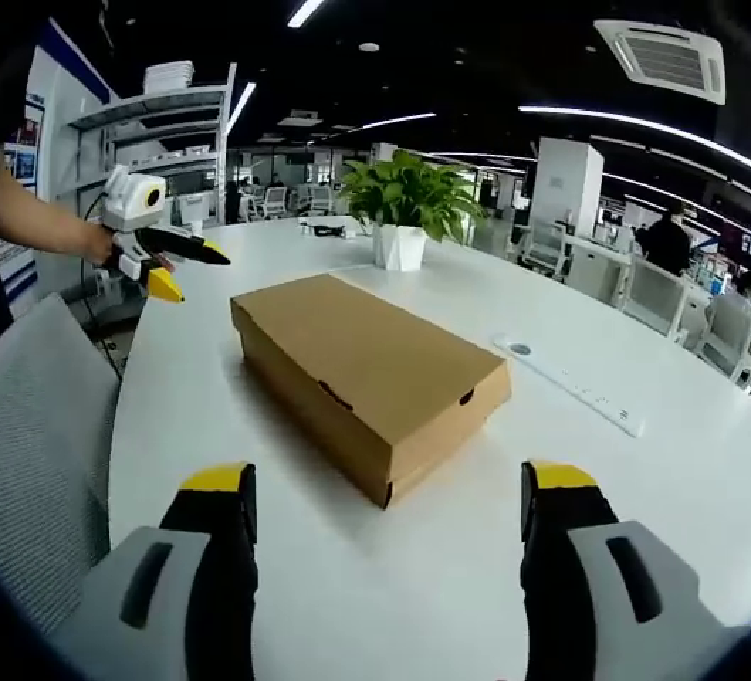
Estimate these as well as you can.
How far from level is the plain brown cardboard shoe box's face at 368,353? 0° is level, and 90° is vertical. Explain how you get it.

Normal (right, down, forward): [0.05, -0.86, -0.50]
Up: [0.06, -0.86, -0.50]
Result: 1 degree

